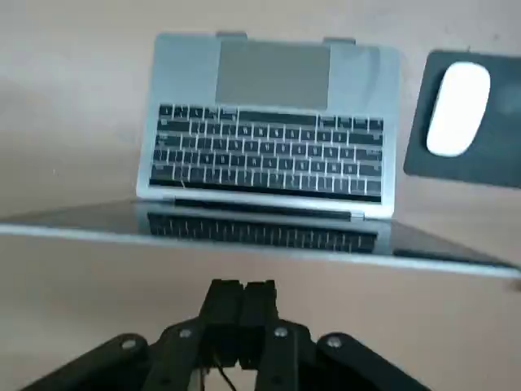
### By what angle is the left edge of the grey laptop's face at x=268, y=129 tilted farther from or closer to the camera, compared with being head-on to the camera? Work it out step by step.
Normal (right, down, forward): [-0.05, -0.10, -0.99]
Result: 2 degrees farther from the camera.

